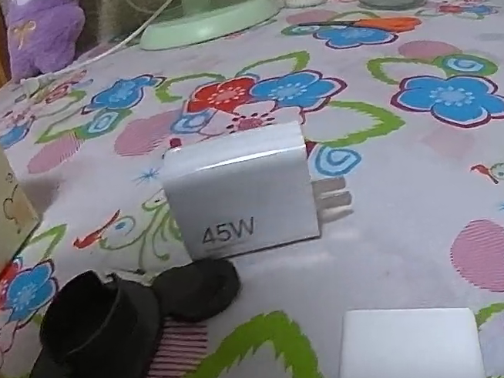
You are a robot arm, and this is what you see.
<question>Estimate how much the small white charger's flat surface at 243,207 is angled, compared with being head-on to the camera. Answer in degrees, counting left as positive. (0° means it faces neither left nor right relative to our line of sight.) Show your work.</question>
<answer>Normal (right, down, forward): (0.04, 0.53, -0.85)
Result: -2</answer>
